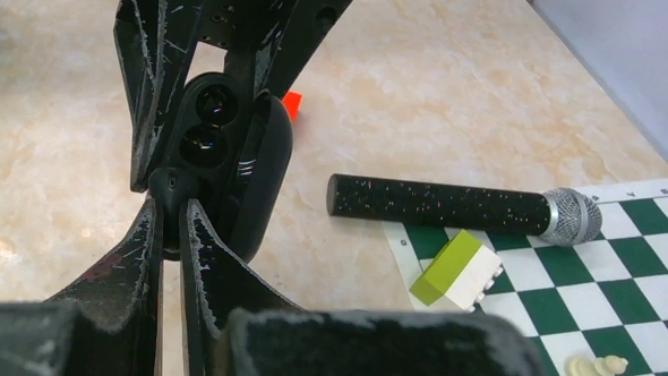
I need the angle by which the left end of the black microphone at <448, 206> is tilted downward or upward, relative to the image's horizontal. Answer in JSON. {"direction": "up", "degrees": 6}
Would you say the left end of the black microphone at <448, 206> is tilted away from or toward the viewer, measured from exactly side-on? Toward.
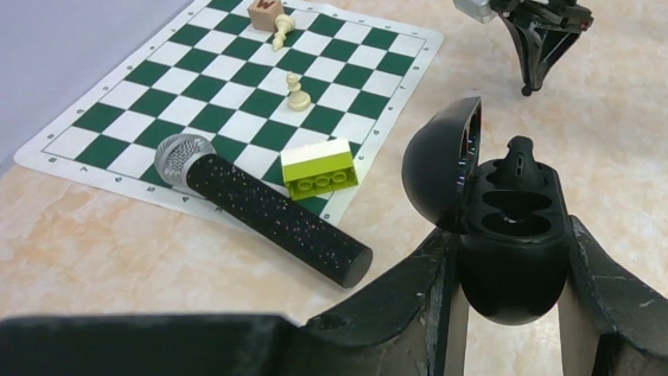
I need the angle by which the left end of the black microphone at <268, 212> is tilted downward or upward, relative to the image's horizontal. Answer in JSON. {"direction": "up", "degrees": 31}
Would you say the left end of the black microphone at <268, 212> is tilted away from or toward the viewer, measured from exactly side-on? Away.
